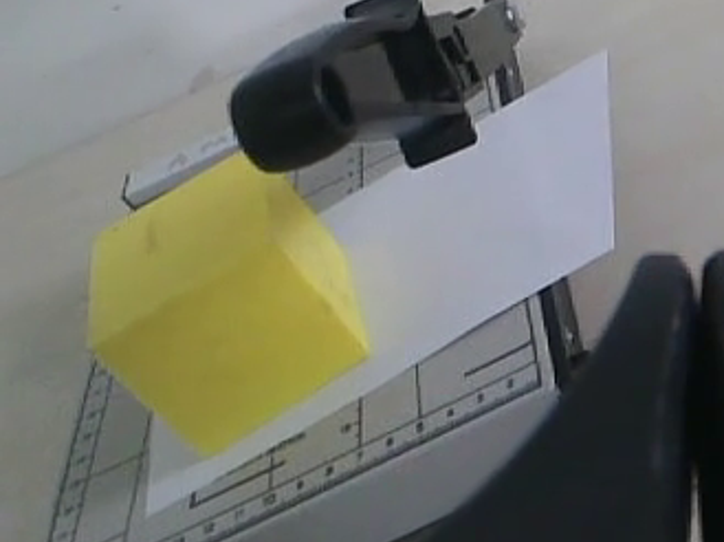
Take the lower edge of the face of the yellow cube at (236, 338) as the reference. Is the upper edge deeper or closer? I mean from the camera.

Closer.

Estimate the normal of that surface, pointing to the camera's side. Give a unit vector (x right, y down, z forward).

x=0.18, y=0.57, z=-0.81

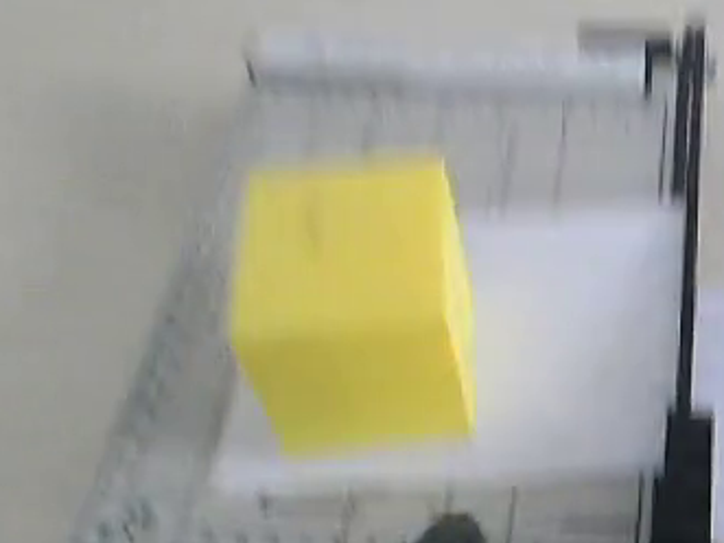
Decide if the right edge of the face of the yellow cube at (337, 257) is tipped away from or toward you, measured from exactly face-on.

Toward me.

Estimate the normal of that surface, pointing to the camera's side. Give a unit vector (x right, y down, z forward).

x=-0.22, y=-0.60, z=-0.77

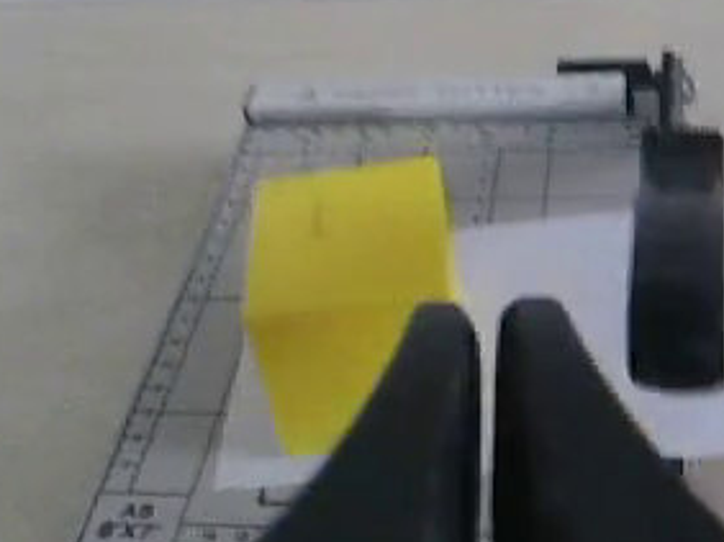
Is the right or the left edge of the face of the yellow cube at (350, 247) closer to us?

The right edge.

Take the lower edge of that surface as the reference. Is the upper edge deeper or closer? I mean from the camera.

Deeper.

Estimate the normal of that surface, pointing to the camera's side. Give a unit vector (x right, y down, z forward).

x=-0.18, y=-0.71, z=-0.68

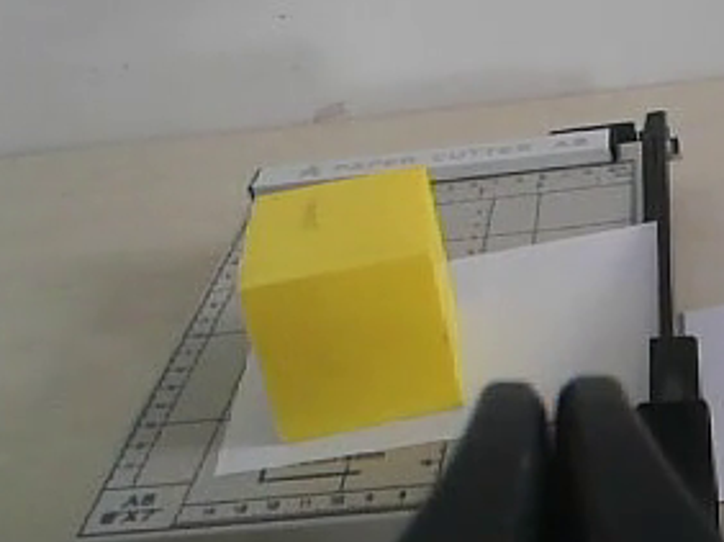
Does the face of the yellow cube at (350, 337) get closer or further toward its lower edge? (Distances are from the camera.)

Further.

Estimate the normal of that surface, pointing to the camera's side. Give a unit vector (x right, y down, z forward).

x=0.00, y=0.50, z=-0.86

